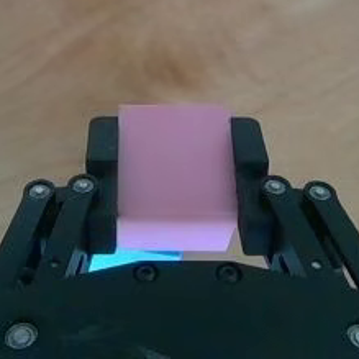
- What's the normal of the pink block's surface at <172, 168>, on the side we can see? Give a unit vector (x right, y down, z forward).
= (0.07, -0.49, -0.87)
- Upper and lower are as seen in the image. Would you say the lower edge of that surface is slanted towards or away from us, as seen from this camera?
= towards us
